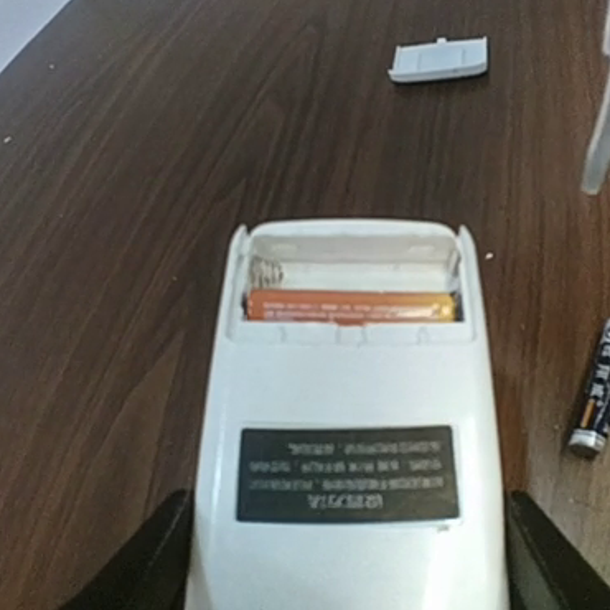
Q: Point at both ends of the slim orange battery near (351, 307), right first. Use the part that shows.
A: (455, 307) and (246, 305)
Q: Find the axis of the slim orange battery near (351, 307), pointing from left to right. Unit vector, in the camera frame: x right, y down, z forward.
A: (1.00, 0.02, -0.08)
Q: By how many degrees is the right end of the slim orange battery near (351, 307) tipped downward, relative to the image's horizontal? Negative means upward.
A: 1
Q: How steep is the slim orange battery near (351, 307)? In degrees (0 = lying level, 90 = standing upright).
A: 17 degrees
